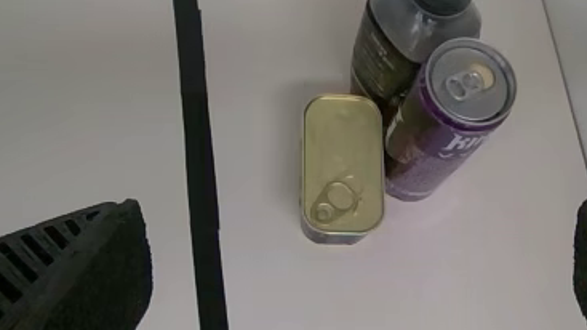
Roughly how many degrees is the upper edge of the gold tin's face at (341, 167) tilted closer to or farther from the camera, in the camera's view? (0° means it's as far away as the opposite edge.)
17° farther from the camera.
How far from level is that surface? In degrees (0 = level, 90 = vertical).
2°.
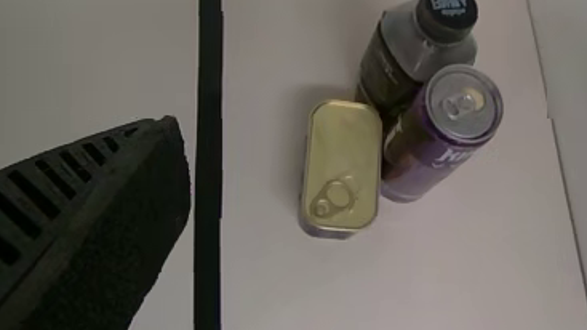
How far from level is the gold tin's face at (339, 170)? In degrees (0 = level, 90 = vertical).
2°.
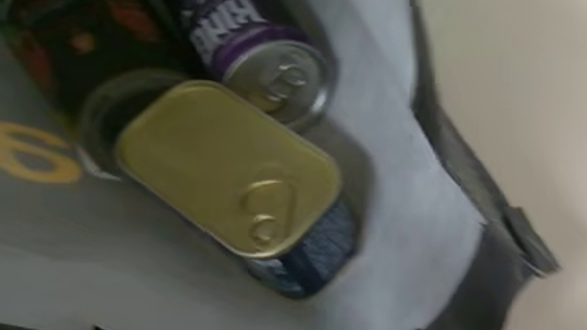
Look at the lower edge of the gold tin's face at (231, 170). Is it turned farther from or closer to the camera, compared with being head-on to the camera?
Closer to the camera.
